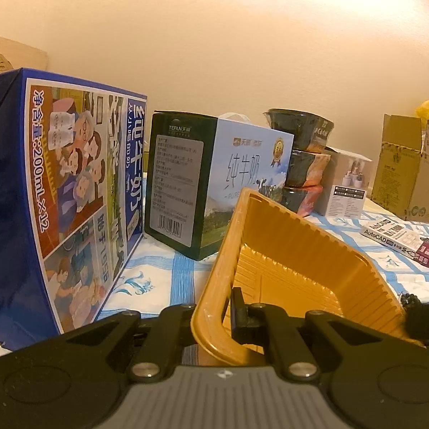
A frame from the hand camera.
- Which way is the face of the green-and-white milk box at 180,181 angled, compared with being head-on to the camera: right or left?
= Left.
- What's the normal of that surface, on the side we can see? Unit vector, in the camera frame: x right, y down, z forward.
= x=-0.59, y=0.18, z=-0.79
